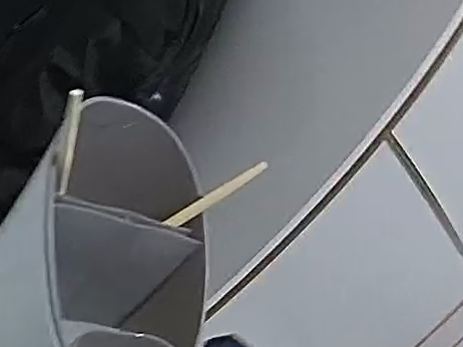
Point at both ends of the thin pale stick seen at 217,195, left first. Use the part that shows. 166,227 and 267,163
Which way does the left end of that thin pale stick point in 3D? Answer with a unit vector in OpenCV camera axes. (-0.83, 0.50, -0.24)
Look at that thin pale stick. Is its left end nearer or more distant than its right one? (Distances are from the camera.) nearer
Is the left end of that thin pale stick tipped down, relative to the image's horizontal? yep
